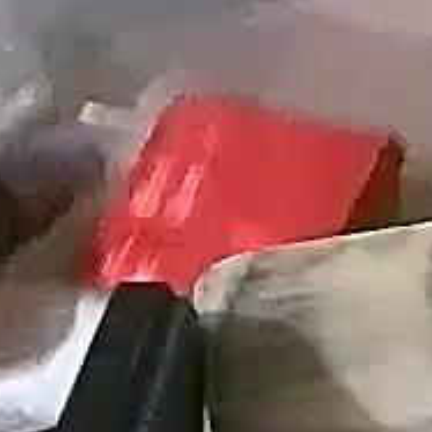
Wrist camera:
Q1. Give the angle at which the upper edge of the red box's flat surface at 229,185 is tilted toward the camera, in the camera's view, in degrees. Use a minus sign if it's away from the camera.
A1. -38

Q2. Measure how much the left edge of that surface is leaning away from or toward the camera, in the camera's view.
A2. Away by 17°

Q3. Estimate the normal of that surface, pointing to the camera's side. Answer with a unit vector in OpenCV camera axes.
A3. x=-0.25, y=-0.58, z=-0.77

